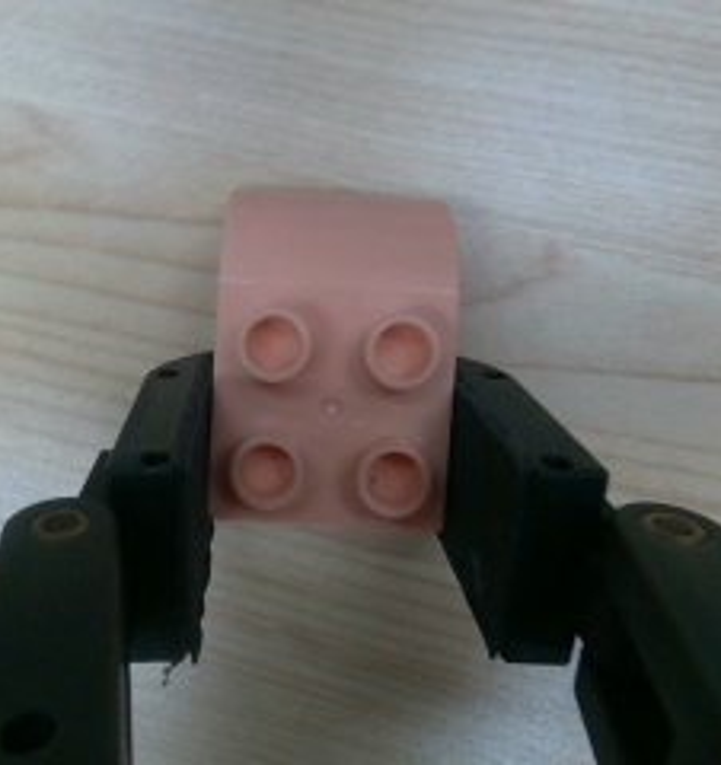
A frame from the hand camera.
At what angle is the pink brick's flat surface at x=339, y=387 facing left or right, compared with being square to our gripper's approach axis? Left by 2 degrees
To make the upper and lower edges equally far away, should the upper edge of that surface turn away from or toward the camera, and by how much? Turn it away from the camera by 12 degrees
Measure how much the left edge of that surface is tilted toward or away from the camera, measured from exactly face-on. Toward by 5 degrees
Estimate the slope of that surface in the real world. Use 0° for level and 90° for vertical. 9 degrees
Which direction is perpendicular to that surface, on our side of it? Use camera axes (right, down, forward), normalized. [0.11, 0.20, -0.97]
